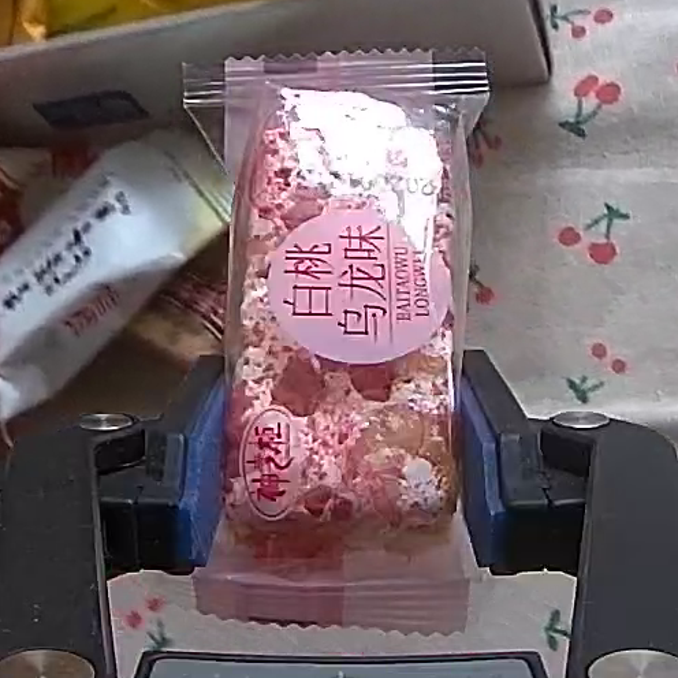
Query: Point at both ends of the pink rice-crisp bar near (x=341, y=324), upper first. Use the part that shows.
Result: (x=340, y=89) and (x=341, y=558)
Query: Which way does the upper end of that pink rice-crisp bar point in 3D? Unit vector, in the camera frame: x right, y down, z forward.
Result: x=0.00, y=-0.93, z=0.38
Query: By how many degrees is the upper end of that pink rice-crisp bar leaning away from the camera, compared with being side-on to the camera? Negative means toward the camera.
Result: 24
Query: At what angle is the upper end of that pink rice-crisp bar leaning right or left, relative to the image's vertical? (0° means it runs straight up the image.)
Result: 0 degrees
